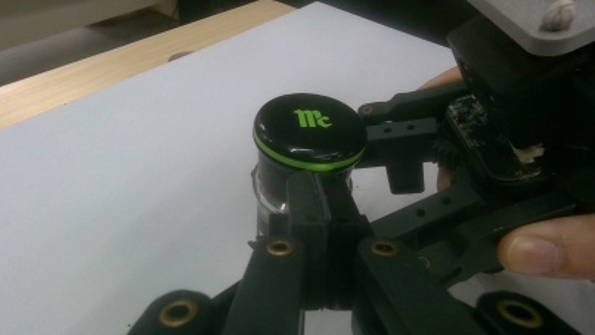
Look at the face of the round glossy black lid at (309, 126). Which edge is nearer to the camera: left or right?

the left edge

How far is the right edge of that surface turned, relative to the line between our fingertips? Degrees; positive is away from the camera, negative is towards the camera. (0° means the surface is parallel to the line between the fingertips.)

6

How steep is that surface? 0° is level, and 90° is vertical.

3 degrees

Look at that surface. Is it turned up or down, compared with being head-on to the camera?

up

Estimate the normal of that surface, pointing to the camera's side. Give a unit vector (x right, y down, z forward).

[0.14, -0.66, -0.74]

